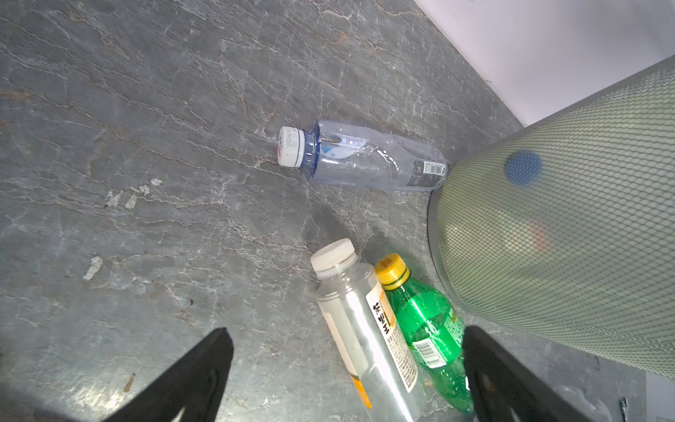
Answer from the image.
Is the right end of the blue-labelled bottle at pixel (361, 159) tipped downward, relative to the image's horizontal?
Yes.

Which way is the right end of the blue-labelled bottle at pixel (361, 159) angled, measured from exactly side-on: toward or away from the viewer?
Away from the viewer.

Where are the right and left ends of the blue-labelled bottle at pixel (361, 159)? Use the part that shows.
(447, 174) and (278, 144)

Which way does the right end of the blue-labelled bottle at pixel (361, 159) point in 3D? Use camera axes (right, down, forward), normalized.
[0.94, 0.08, 0.34]

